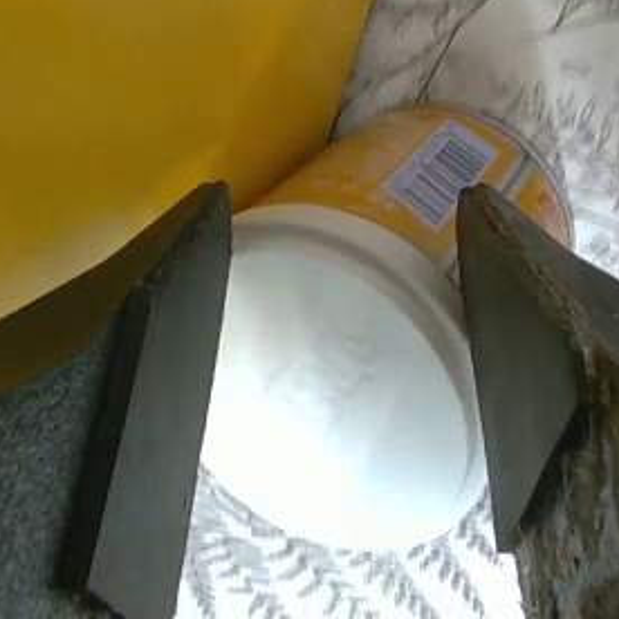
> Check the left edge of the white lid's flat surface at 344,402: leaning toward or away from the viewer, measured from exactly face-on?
Away from the viewer.
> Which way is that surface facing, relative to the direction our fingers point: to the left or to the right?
To the left.
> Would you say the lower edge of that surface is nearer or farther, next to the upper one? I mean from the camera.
Farther.
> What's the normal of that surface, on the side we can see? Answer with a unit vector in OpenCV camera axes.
x=-0.44, y=0.49, z=-0.76
